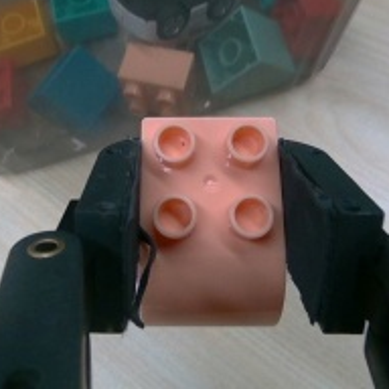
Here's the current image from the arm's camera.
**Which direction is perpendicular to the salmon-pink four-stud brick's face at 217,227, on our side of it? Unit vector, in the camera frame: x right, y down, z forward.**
x=0.00, y=-0.31, z=-0.95

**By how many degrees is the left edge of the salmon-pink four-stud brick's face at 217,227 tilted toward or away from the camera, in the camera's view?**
3 degrees toward.

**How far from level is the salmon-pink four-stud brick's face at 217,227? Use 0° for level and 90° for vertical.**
4 degrees.

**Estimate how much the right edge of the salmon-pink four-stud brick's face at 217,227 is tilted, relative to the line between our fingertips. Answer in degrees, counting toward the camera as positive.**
3

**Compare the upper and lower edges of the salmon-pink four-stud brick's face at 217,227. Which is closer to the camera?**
Lower.

